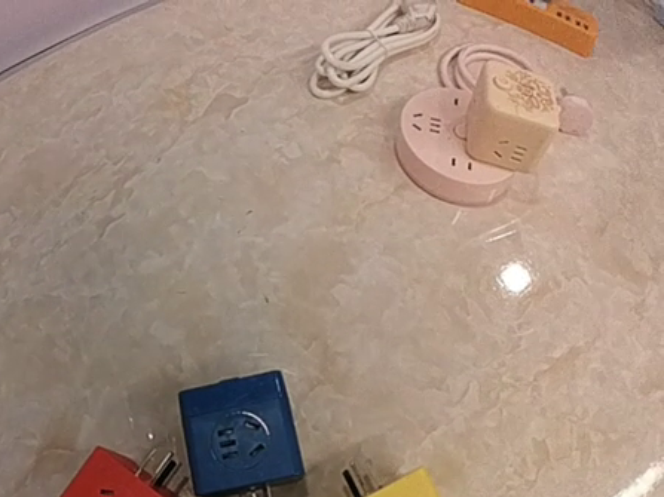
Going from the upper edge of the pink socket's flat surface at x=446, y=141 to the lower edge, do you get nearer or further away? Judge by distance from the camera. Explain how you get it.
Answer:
Normal (right, down, forward): x=0.07, y=-0.47, z=-0.88
Result: nearer
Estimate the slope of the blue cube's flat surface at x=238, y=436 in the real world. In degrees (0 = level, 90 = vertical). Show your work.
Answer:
Normal (right, down, forward): x=0.05, y=-0.49, z=-0.87
Up: x=0.06, y=-0.48, z=-0.87
Result: 1°
